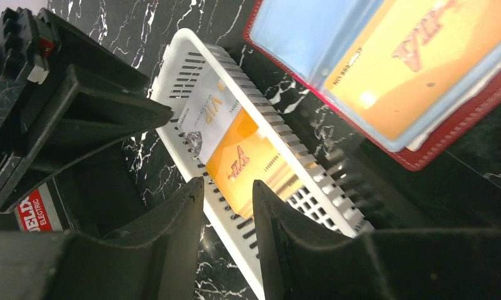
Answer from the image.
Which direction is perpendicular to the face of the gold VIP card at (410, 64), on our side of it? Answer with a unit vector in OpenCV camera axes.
(-0.64, 0.17, -0.75)

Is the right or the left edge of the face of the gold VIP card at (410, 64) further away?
left

